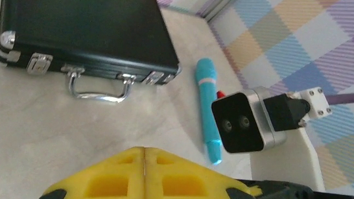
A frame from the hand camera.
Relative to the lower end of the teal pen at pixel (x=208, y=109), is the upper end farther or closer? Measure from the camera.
farther
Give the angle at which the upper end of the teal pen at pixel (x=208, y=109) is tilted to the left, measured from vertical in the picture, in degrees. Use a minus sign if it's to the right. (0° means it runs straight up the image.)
4
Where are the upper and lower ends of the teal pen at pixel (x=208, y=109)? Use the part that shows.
(x=204, y=58) and (x=212, y=164)
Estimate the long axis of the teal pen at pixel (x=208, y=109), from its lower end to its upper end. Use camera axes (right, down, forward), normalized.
(0.01, -0.86, 0.51)
